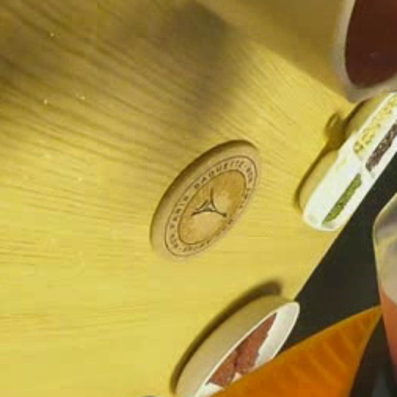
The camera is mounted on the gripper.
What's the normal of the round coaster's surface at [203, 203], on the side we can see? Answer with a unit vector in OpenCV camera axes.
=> (0.69, 0.50, -0.52)
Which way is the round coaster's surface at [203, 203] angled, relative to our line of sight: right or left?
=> Right.
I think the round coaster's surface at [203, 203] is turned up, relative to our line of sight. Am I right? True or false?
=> False.
